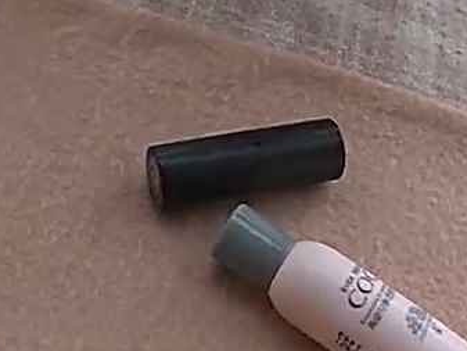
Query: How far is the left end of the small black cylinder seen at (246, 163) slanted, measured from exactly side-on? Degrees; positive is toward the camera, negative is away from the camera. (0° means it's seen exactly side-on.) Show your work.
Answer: Ends: left (147, 180); right (344, 146)
Axis, right to left (right, down, forward): [-0.93, 0.16, -0.32]
Result: 20
